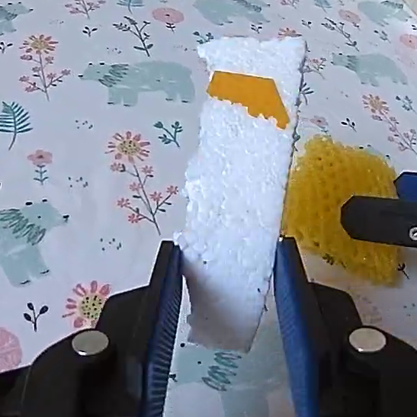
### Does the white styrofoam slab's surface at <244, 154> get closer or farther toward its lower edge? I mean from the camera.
Closer

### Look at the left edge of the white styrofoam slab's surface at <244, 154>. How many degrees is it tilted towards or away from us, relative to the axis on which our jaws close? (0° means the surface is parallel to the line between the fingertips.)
Away from us by 4°

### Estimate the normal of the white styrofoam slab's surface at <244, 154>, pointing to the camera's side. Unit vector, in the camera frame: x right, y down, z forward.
[-0.10, -0.20, -0.97]

